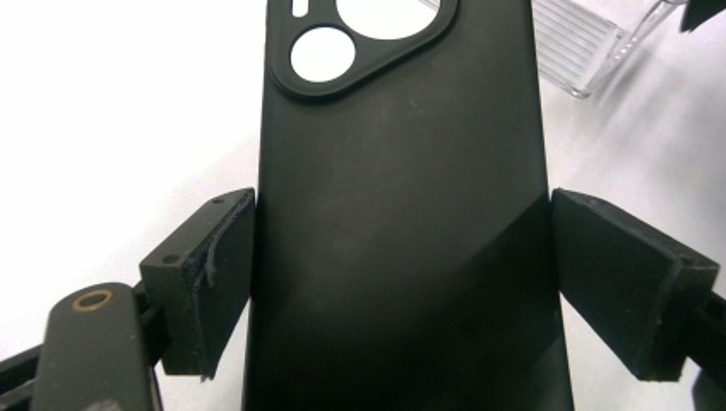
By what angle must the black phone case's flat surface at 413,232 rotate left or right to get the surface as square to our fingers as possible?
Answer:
turn it 3 deg right
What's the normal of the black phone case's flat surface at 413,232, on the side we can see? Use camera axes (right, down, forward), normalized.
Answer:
[-0.04, -0.19, -0.98]
